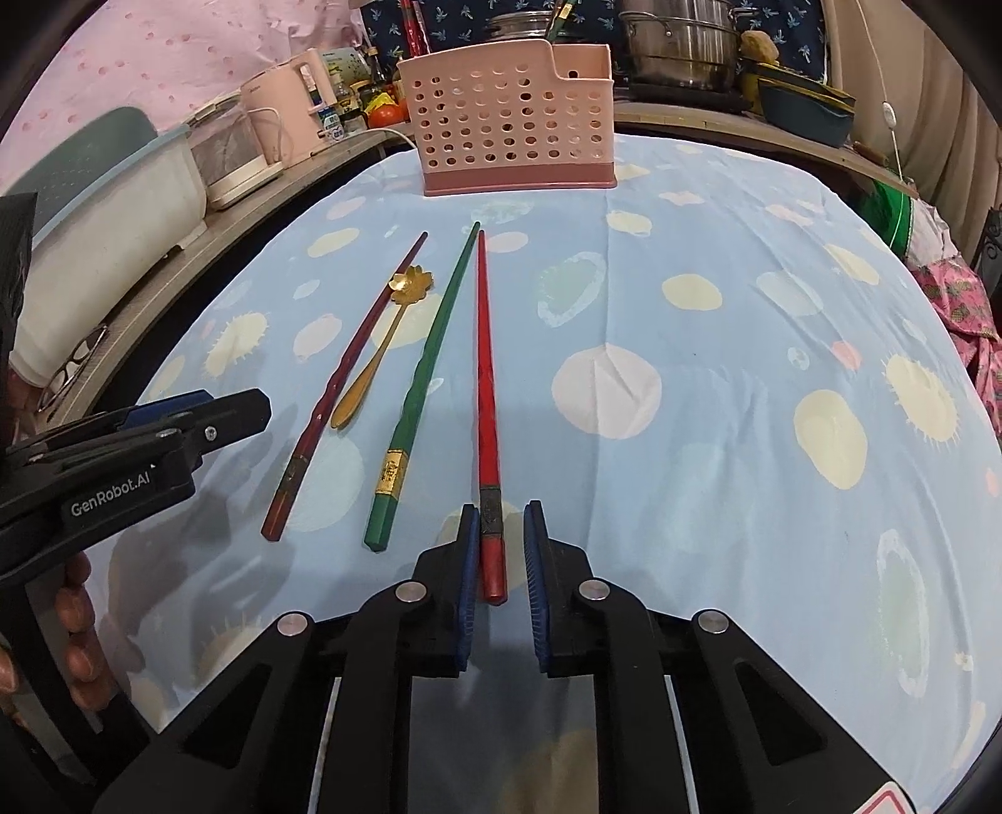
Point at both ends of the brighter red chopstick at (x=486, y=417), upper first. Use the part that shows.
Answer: (x=480, y=230) and (x=495, y=604)
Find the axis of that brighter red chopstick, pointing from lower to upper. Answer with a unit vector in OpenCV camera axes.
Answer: (-0.05, -0.76, 0.64)
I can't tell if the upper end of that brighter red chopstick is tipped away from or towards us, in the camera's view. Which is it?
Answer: Away.
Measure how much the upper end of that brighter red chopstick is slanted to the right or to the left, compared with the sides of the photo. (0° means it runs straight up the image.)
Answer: 2 degrees left.
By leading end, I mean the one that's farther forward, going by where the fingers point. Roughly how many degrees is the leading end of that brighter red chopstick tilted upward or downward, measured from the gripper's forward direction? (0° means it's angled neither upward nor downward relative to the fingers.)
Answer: 37 degrees up.
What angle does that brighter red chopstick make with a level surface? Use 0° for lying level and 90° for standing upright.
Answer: 1 degree.
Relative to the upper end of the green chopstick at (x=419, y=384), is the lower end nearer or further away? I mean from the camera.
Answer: Nearer.
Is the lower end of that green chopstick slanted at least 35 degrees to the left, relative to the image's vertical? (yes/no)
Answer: No.
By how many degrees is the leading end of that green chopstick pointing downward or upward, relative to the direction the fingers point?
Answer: 38 degrees up.
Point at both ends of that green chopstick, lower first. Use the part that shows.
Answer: (x=372, y=551) and (x=478, y=222)
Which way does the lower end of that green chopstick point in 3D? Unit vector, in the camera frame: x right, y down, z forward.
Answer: (-0.11, 0.77, -0.63)
